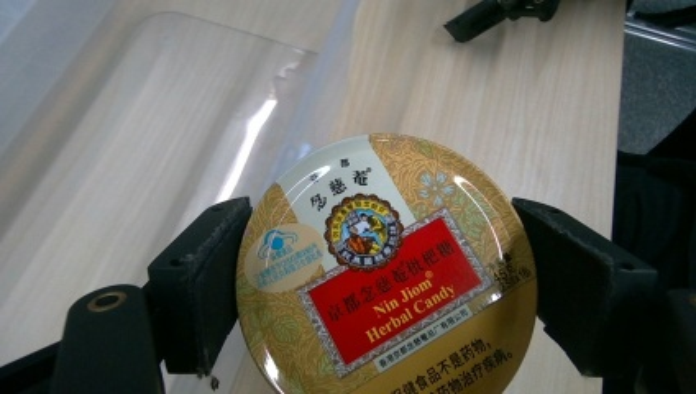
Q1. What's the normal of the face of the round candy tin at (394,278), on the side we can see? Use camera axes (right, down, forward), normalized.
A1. [0.02, -0.15, -0.99]

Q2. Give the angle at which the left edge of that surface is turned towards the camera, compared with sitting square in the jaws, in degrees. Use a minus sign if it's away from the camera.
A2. 1

